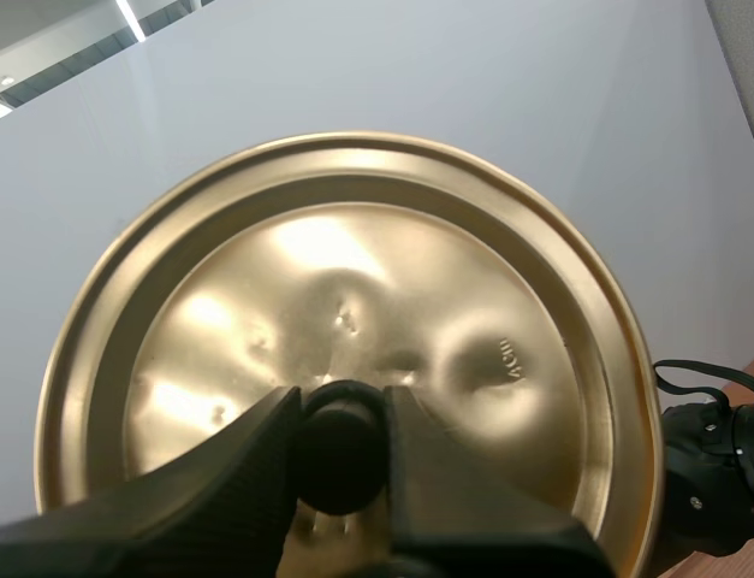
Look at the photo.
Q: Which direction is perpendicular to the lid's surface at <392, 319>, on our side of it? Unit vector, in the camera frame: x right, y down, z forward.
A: [-0.09, -0.13, -0.99]
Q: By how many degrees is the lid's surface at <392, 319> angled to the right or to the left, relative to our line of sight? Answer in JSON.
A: {"direction": "left", "degrees": 3}
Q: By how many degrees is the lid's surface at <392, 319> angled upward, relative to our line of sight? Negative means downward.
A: 4
